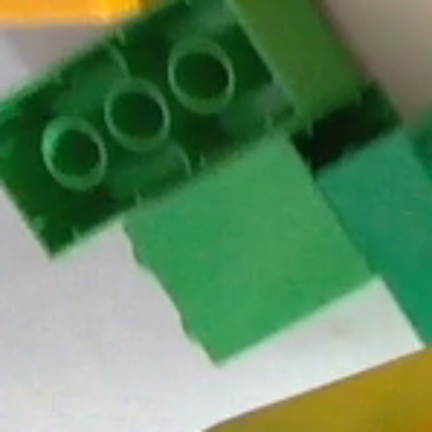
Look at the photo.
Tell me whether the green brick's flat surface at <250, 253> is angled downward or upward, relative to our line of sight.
down
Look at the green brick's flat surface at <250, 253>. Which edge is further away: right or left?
left
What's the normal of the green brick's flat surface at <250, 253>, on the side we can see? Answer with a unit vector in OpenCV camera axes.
(-0.56, 0.37, -0.74)
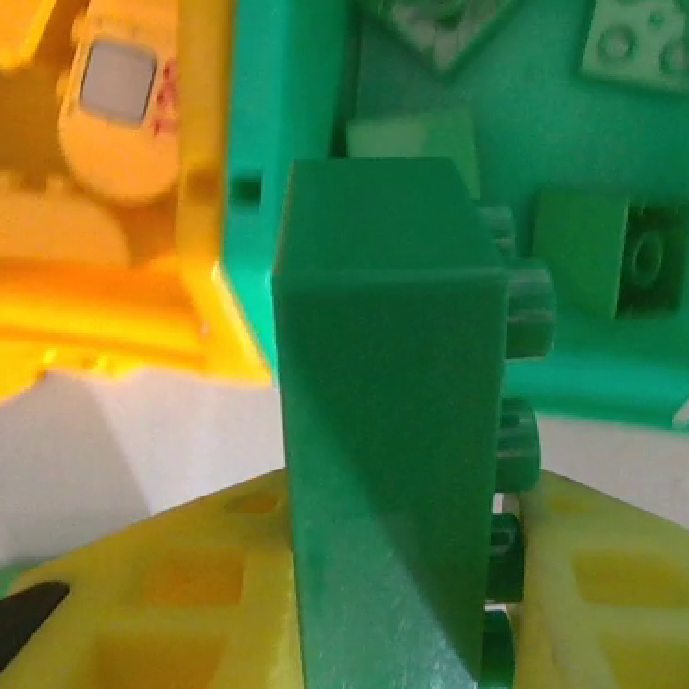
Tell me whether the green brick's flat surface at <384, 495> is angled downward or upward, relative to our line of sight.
down
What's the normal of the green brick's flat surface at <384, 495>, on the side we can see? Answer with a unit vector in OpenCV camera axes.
(0.02, 0.52, -0.85)
